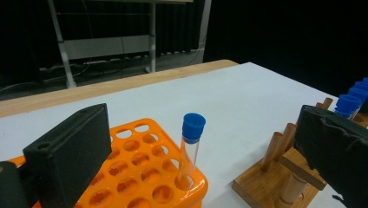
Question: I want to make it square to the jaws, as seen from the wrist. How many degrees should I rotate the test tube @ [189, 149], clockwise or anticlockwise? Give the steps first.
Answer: Ends: lower [183, 189]; upper [194, 113]
Axis, upper to lower (right, down, forward): (-0.09, 0.84, 0.53)
Fingers: (0.00, -0.30, 0.95)
Result: turn it 5° anticlockwise

